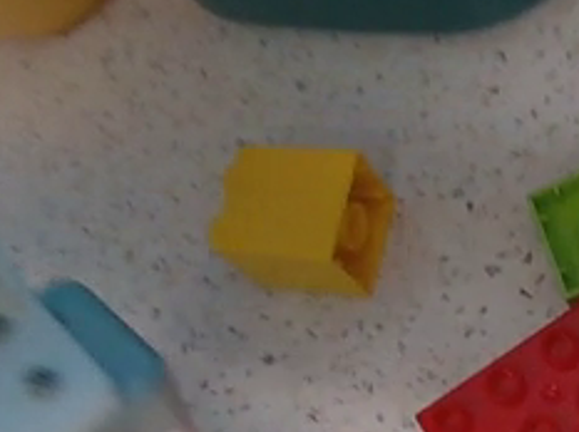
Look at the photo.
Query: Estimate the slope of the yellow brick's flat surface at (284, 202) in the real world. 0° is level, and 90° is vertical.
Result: 1°
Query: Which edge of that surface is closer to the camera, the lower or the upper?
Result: lower
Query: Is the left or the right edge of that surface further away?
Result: left
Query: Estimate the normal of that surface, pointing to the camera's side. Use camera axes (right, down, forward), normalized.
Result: x=-0.42, y=-0.37, z=-0.83
